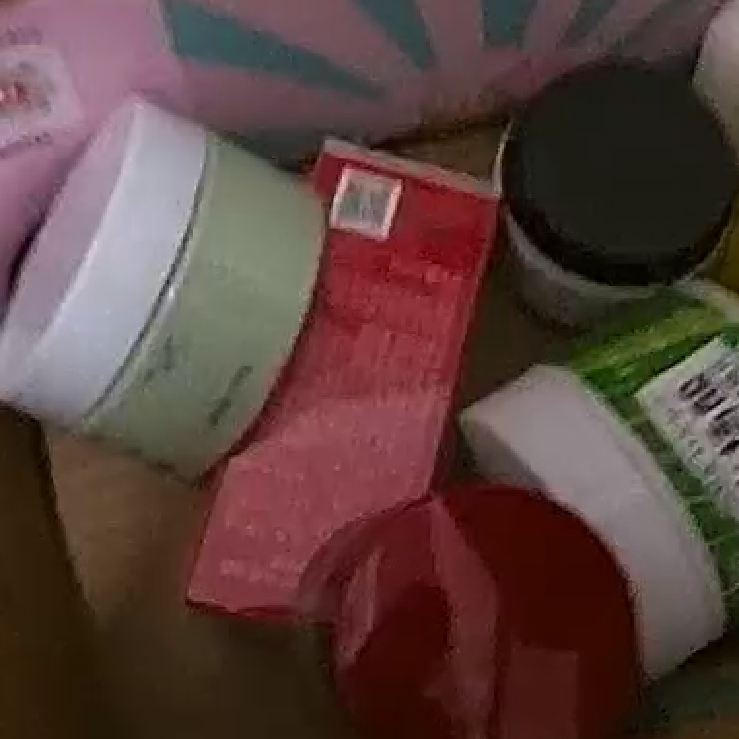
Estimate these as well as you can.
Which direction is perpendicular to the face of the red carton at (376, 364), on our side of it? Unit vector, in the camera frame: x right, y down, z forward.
(0.10, -0.31, -0.95)
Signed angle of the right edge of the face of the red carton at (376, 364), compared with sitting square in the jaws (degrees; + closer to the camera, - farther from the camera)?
-7
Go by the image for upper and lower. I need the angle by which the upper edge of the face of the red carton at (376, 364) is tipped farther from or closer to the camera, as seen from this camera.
Farther from the camera by 18 degrees
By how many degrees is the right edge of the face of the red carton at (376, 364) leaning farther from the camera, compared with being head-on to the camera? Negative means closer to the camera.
6
